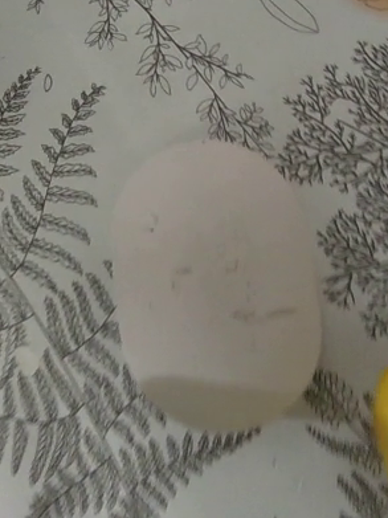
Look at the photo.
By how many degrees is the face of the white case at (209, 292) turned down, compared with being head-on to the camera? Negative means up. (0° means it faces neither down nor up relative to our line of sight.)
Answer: -6
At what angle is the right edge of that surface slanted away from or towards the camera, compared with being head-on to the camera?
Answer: 0 degrees
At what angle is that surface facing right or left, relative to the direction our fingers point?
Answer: Left by 6 degrees
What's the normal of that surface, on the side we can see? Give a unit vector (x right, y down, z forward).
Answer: [-0.03, -0.16, -0.99]
